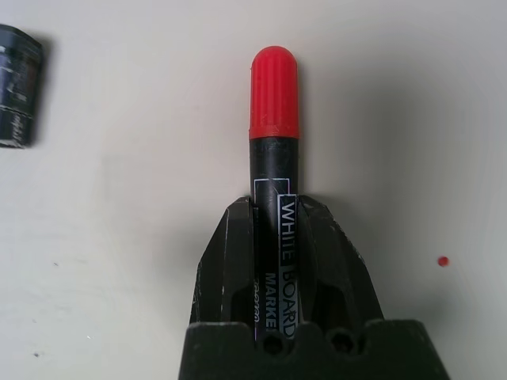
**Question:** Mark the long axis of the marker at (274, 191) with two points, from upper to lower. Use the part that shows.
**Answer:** (272, 46) and (275, 338)

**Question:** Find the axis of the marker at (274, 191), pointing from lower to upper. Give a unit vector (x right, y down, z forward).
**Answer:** x=-0.01, y=-1.00, z=0.01

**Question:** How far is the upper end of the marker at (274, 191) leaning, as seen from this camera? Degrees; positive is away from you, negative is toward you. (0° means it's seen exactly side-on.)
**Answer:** 0

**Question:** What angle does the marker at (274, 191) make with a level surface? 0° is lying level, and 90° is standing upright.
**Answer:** 1°

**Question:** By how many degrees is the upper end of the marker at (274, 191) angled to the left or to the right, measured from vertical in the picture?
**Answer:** 0°

